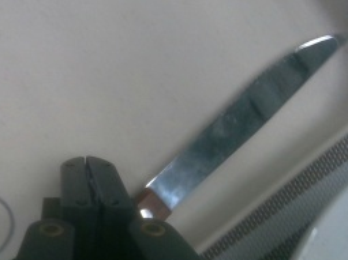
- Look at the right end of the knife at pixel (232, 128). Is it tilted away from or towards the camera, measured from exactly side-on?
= away
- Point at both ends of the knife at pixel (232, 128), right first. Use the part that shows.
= (333, 35) and (158, 197)
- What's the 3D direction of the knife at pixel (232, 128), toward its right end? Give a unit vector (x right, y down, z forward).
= [0.65, -0.63, 0.41]
